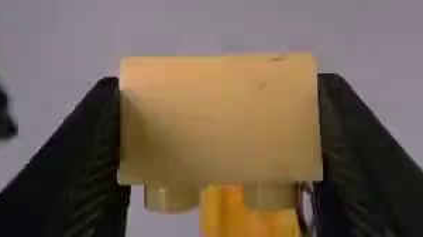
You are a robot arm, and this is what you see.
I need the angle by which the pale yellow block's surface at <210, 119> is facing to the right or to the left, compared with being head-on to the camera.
3 deg left
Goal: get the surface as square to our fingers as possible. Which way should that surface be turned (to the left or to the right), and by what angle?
turn it 1 deg right
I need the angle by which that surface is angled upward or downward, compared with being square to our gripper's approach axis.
43 deg up
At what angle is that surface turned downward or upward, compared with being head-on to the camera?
4 deg down
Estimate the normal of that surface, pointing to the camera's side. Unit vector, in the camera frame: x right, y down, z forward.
[-0.05, 0.06, -1.00]
